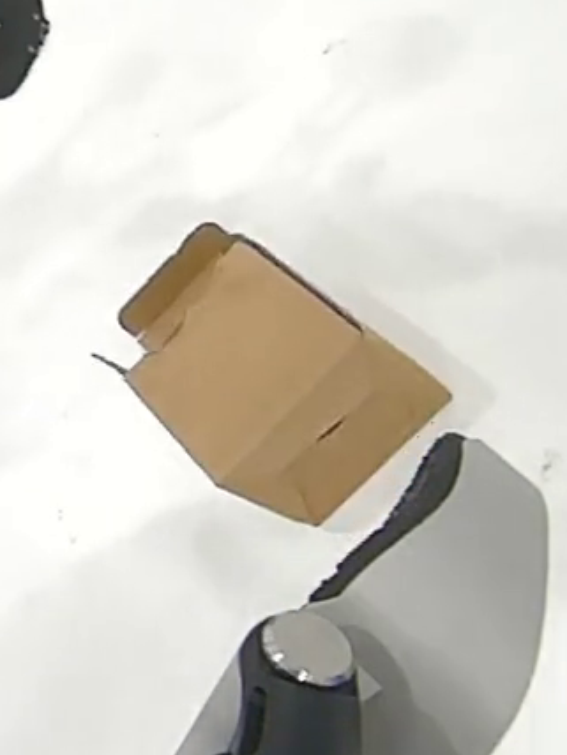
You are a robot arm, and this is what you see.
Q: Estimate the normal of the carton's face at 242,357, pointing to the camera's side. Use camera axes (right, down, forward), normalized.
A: x=-0.51, y=-0.31, z=-0.80
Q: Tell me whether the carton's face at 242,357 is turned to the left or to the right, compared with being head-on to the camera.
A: Left
